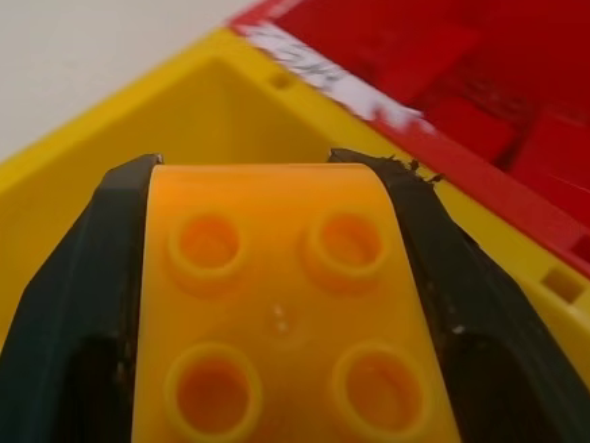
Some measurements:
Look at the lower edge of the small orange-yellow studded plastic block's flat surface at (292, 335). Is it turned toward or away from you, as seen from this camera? Toward me.
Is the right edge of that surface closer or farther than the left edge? Farther.
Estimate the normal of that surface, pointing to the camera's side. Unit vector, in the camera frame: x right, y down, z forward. (0.16, -0.37, -0.92)
